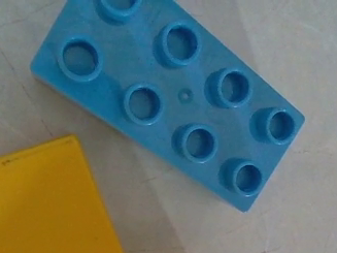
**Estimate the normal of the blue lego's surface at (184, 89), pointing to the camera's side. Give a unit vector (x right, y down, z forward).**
x=0.22, y=0.06, z=-0.97

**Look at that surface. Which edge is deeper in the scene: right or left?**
Right

